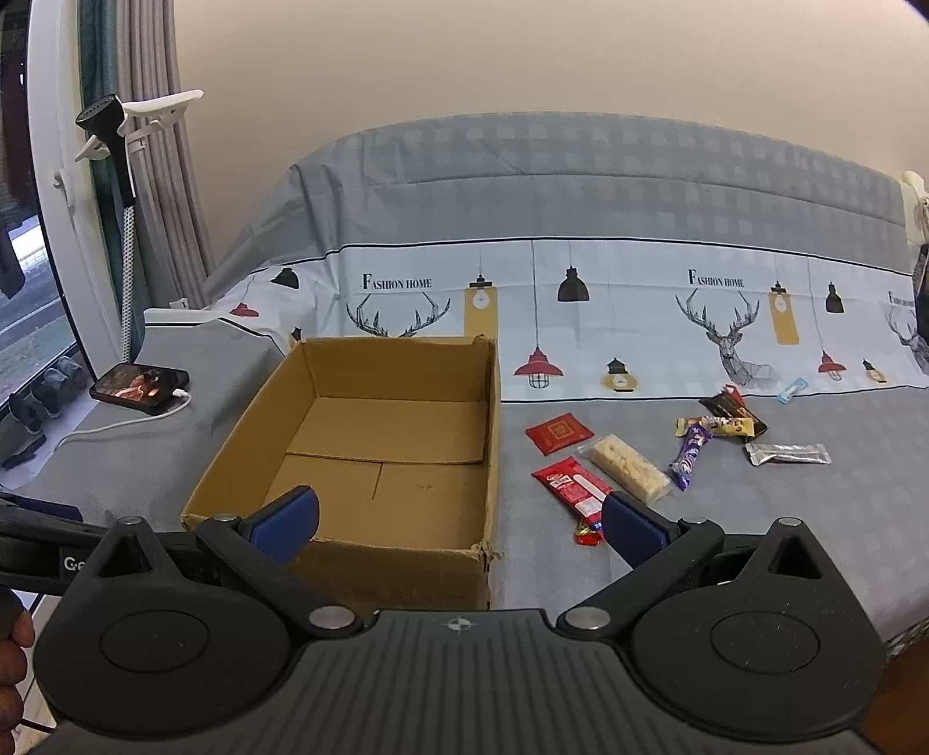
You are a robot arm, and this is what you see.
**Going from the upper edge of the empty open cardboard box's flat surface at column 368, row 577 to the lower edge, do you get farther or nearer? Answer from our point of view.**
Farther.

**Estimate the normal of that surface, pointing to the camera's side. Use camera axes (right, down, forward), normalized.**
(-0.06, 0.48, -0.87)

